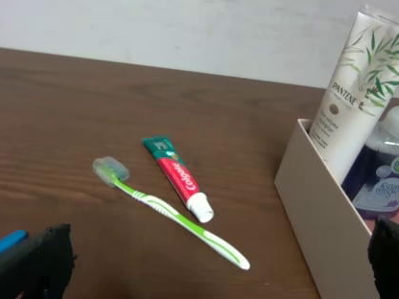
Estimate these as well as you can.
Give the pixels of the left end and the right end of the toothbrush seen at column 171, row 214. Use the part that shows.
column 92, row 163 and column 250, row 265
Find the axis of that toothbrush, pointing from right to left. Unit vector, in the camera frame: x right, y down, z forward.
x=-0.82, y=-0.43, z=0.37
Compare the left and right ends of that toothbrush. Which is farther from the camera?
left
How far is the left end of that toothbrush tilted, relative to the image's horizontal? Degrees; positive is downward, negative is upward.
-33
